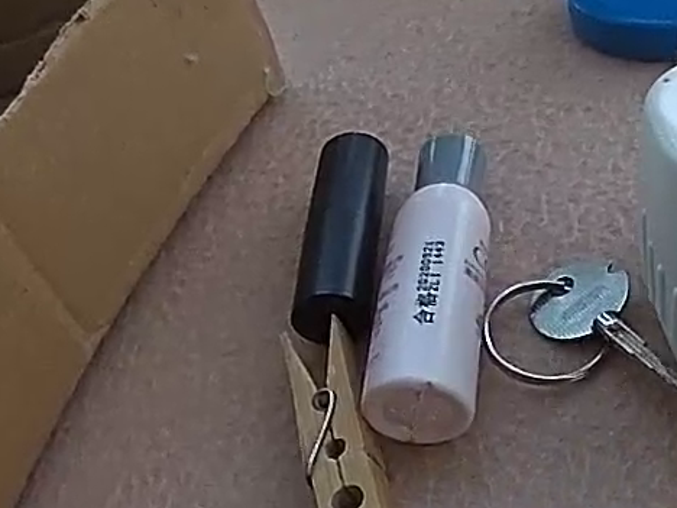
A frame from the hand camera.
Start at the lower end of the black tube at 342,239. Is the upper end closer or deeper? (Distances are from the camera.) deeper
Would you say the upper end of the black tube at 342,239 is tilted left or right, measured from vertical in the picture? right
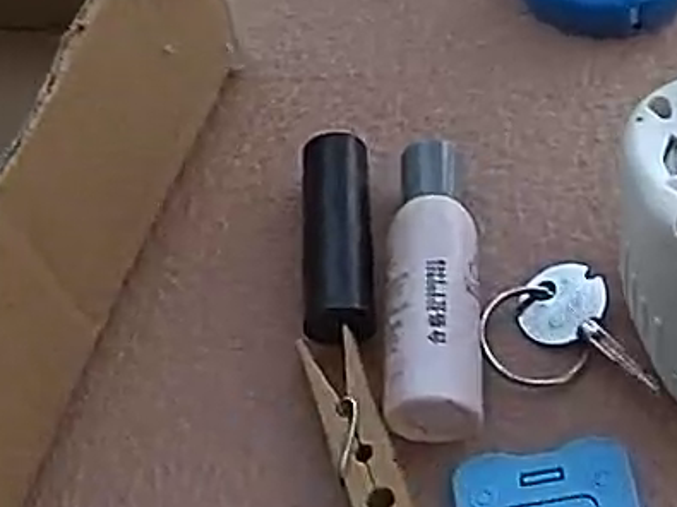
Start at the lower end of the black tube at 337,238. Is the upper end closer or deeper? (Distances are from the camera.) deeper
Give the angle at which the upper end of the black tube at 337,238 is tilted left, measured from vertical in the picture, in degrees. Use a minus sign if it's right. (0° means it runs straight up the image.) 2
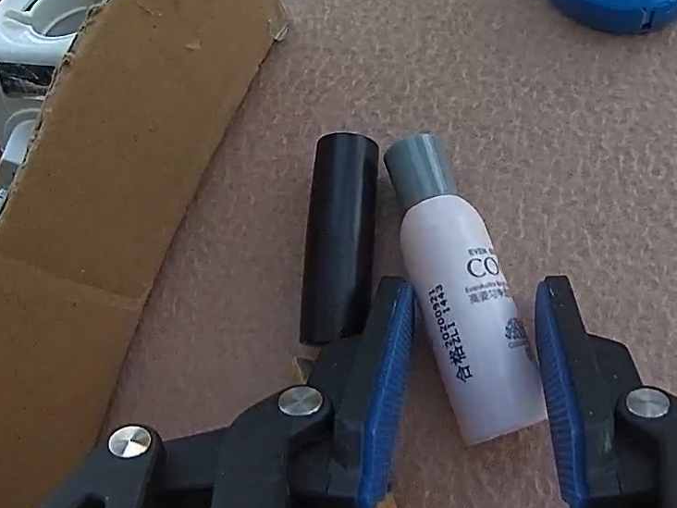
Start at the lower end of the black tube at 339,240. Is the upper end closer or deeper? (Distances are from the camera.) deeper
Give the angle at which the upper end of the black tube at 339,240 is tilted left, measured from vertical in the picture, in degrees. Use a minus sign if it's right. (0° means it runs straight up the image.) -6
